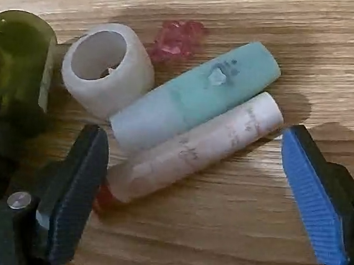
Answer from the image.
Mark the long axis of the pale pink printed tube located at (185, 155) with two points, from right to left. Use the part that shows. (278, 106) and (89, 198)
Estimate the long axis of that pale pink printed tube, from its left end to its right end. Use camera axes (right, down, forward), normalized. [0.89, -0.45, -0.06]
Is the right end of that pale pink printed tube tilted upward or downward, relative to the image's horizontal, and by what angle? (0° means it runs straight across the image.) up by 26 deg
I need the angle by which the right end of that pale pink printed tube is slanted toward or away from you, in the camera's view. toward by 4 deg
